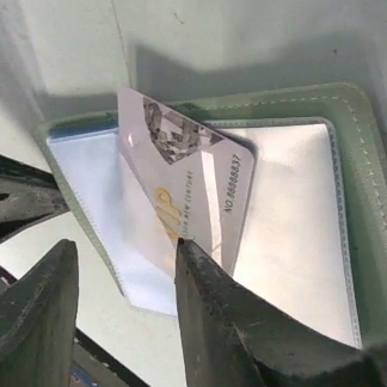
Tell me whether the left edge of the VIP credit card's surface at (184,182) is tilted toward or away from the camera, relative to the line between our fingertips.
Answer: away
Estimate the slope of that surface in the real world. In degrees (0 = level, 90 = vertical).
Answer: 5 degrees
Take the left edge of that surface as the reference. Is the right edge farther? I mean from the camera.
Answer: no
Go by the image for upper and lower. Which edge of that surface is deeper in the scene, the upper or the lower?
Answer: lower
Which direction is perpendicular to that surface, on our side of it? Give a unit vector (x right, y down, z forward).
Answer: (-0.58, 0.50, -0.64)
